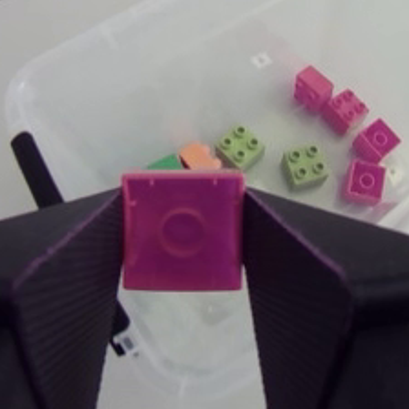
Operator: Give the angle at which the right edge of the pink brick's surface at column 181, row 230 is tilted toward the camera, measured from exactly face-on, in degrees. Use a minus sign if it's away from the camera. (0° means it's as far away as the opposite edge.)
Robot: 4
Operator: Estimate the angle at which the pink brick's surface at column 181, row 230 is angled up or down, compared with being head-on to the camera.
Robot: 18 degrees down
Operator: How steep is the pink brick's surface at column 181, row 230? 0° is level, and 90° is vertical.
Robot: 32 degrees
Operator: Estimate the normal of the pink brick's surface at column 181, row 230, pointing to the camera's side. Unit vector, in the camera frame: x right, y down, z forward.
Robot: x=0.00, y=0.25, z=-0.97
